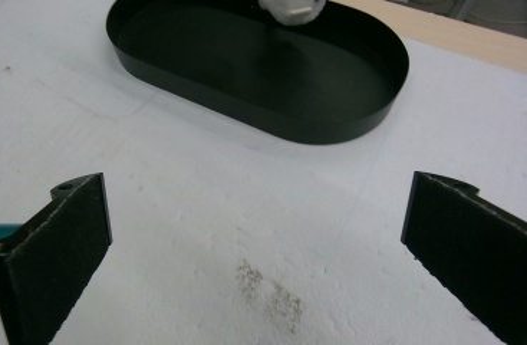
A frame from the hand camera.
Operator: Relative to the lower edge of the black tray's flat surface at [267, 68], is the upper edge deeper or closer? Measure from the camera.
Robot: deeper
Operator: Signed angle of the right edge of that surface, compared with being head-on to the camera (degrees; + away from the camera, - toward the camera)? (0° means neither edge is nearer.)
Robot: 4
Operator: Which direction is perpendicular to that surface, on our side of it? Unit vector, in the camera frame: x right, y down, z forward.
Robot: x=0.05, y=-0.49, z=-0.87
